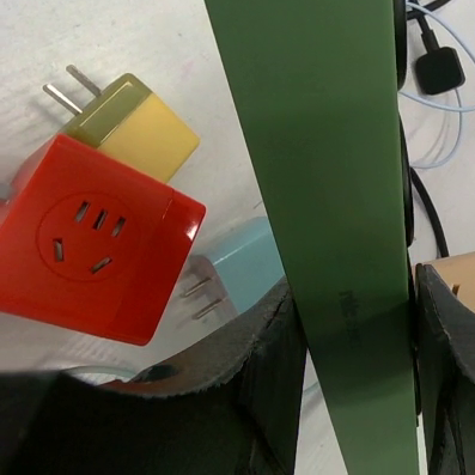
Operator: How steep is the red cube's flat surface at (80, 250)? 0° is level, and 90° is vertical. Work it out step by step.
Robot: Normal (right, down, forward): [0.49, -0.04, -0.87]
Up: [0.48, -0.04, -0.88]
Result: 0 degrees
